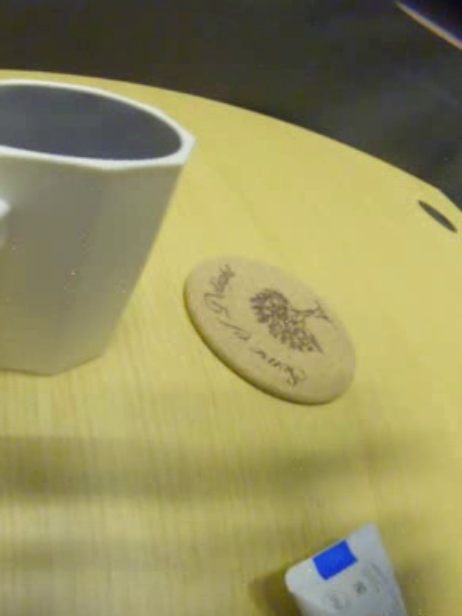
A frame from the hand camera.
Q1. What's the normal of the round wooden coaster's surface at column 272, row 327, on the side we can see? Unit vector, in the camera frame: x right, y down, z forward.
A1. x=0.41, y=-0.67, z=-0.62

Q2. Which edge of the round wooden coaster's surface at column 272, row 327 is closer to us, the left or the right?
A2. left

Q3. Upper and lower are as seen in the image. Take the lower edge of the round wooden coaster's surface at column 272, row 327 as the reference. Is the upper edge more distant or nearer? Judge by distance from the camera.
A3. more distant

